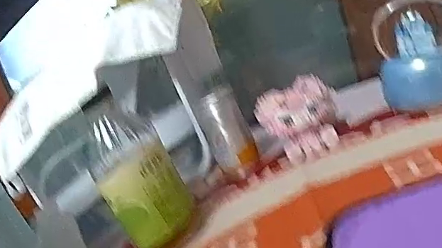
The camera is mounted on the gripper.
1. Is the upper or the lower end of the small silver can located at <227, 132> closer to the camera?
the upper end
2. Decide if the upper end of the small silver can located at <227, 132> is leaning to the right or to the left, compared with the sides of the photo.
to the left
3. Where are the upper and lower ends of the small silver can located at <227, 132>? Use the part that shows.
<211, 89> and <244, 174>
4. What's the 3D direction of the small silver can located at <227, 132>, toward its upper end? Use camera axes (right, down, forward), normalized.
x=-0.40, y=-0.91, z=-0.13
